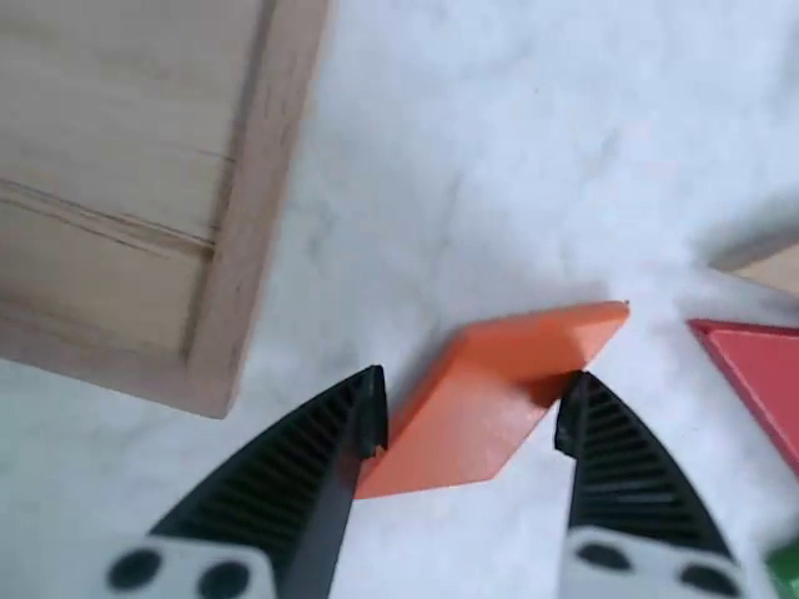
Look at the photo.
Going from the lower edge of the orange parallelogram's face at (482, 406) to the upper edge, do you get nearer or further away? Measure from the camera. nearer
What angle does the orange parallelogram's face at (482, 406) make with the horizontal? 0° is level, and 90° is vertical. 1°
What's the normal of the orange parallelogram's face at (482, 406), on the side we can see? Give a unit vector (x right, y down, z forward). x=0.03, y=0.28, z=-0.96
